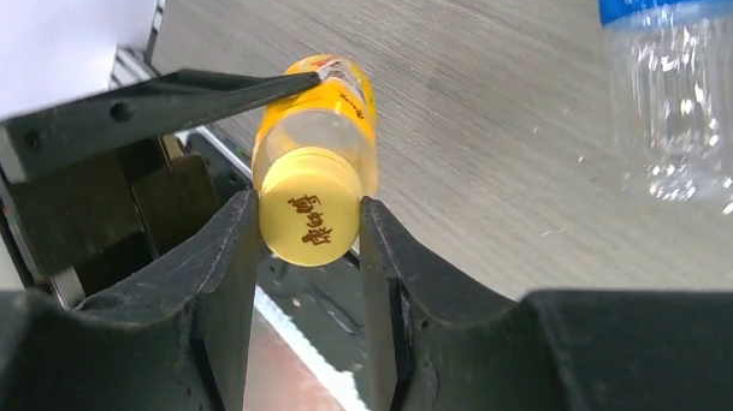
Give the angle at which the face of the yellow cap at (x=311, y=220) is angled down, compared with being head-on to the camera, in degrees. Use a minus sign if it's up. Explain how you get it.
Normal (right, down, forward): x=0.05, y=0.42, z=-0.91
Result: 26
